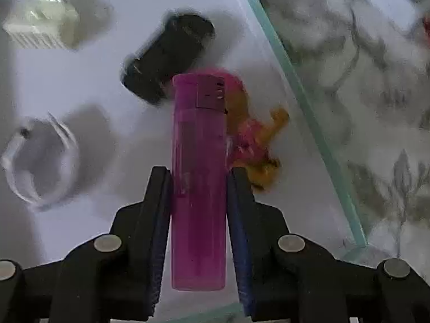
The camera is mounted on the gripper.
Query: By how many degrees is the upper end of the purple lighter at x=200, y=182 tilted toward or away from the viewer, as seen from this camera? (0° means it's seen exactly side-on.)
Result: 0°.
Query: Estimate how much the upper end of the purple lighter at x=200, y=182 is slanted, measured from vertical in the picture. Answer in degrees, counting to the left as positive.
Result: 0
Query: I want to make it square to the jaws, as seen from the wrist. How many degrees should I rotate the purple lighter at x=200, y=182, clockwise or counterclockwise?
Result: 0°.
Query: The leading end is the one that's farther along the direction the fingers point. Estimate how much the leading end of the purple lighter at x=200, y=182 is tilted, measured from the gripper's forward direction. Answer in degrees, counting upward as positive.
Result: 59
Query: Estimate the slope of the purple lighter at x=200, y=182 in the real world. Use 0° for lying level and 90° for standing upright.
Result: 9°.
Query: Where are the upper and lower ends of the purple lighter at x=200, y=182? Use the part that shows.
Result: x=201, y=72 and x=199, y=290
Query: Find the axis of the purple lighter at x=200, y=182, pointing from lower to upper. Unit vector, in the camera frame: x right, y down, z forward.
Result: [0.00, -1.00, 0.06]
